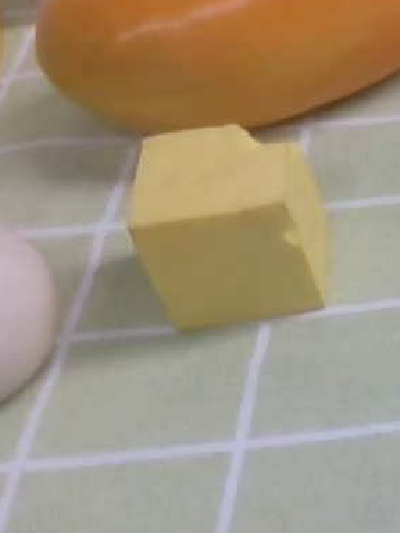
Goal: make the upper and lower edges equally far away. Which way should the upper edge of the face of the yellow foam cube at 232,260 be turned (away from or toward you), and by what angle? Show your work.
Normal (right, down, forward): [-0.07, 0.64, -0.76]
Result: Turn it away from me by 40 degrees.

